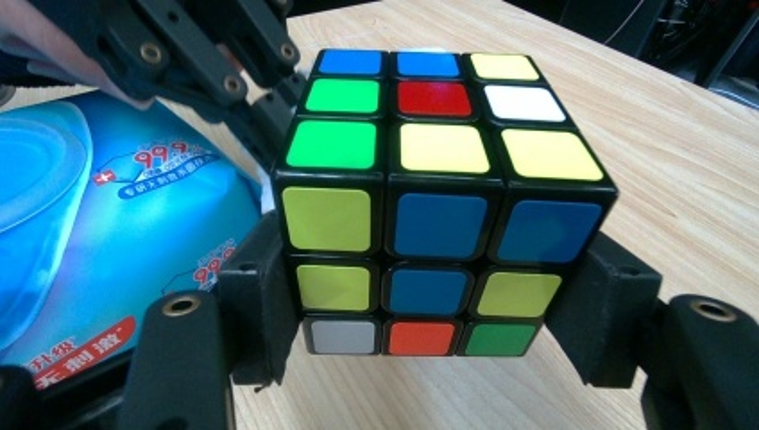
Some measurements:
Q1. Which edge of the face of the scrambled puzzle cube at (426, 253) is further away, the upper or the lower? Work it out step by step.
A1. Normal (right, down, forward): [0.00, 0.65, -0.76]
Result: The lower edge.

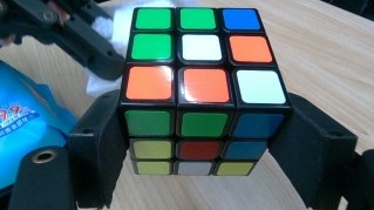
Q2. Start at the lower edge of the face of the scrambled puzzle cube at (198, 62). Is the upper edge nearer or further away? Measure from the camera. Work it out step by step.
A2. Normal (right, down, forward): [0.07, -0.57, -0.82]
Result: Further away.

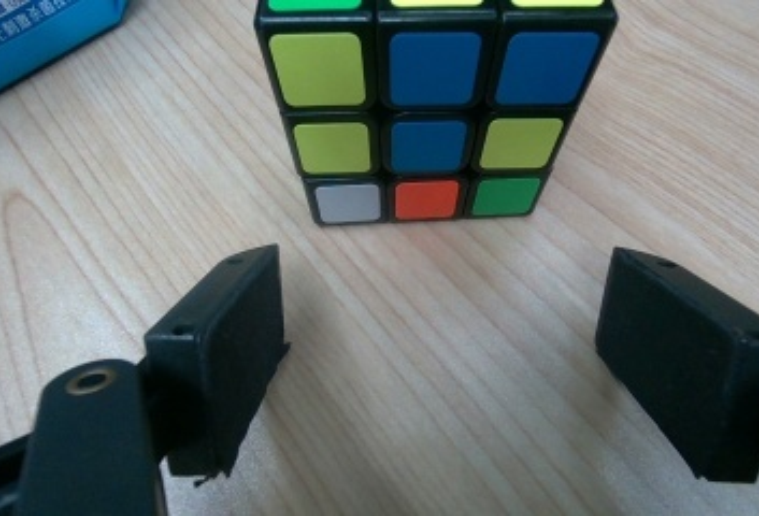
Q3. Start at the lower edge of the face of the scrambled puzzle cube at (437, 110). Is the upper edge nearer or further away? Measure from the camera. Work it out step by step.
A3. Normal (right, down, forward): [0.01, 0.86, -0.50]
Result: Nearer.

